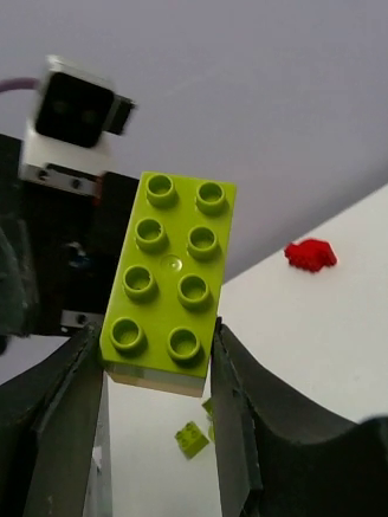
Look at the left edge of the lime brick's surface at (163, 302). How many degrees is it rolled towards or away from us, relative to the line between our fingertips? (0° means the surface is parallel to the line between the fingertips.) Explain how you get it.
Normal (right, down, forward): (0.11, -0.45, -0.89)
Line between the fingertips: (1.00, 0.01, 0.03)
Result: 4 degrees towards us

